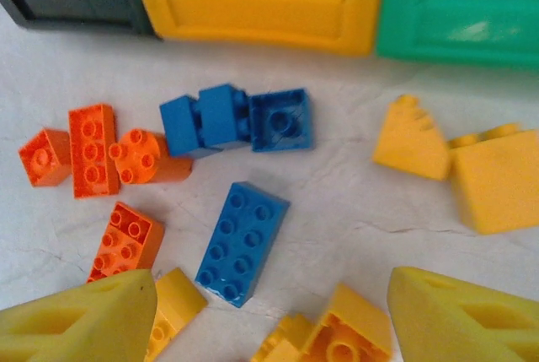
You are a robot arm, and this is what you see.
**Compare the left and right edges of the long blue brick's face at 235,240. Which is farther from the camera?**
the left edge

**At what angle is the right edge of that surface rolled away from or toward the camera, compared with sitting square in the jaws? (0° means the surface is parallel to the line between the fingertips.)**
toward the camera by 18 degrees

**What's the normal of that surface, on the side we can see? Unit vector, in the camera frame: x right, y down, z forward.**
(-0.31, 0.03, -0.95)

